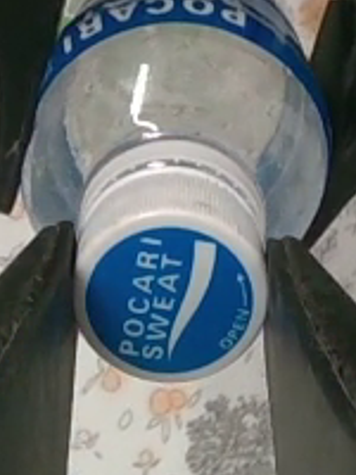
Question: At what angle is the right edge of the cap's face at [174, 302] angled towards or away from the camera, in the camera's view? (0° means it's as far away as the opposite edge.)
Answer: towards the camera by 1 degree

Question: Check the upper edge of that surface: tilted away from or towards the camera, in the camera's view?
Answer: towards the camera

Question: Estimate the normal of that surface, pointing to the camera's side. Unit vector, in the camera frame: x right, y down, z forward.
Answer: [-0.02, 0.46, -0.89]

